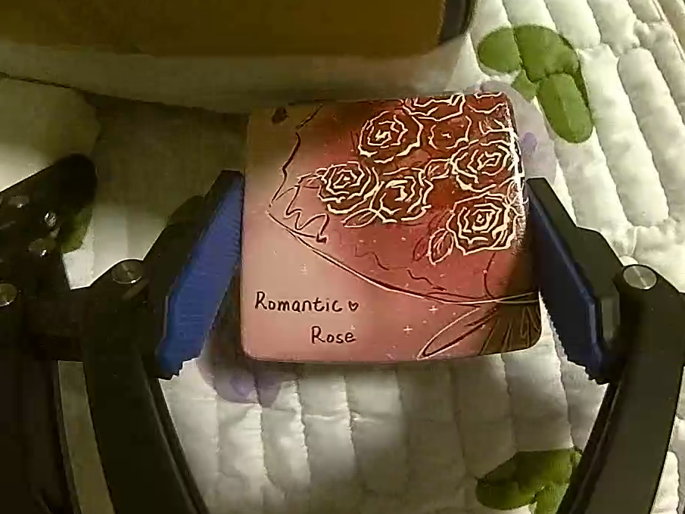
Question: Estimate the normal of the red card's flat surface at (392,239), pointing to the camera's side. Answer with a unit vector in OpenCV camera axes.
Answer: x=-0.19, y=-0.08, z=-0.98

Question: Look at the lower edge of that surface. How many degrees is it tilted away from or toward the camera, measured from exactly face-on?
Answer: Toward by 6 deg.

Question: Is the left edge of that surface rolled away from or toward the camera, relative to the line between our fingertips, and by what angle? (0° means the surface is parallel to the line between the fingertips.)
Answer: Away by 6 deg.

